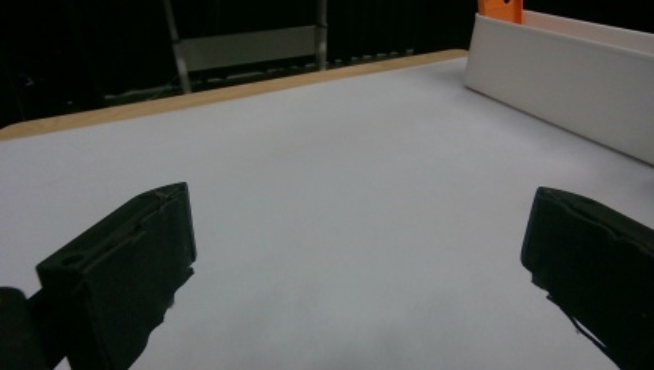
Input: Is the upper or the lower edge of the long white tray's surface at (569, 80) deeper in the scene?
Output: The lower edge.
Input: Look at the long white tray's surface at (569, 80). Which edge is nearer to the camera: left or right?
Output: The right edge.
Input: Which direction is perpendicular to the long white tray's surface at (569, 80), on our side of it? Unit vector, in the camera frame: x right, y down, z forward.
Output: x=-0.86, y=0.34, z=-0.39
